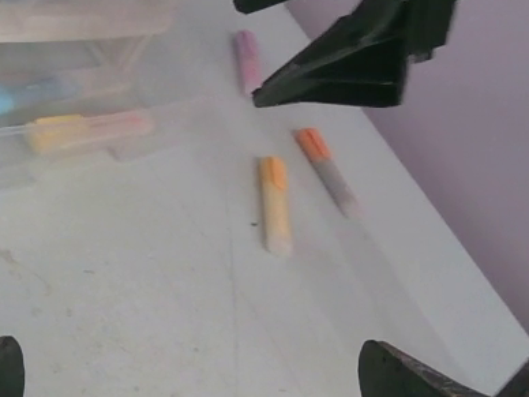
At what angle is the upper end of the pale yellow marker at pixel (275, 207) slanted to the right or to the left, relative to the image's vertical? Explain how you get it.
Ends: upper (271, 156); lower (279, 256)
Result: Left by 5°
